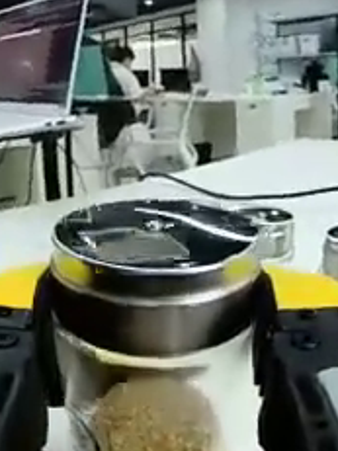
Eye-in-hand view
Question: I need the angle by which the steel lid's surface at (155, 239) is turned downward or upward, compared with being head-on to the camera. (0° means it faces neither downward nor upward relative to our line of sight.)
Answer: 63° up

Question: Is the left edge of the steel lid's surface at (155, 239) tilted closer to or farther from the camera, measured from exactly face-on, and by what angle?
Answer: 4° closer

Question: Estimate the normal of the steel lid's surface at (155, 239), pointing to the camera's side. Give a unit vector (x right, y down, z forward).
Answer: [0.04, -0.91, -0.42]

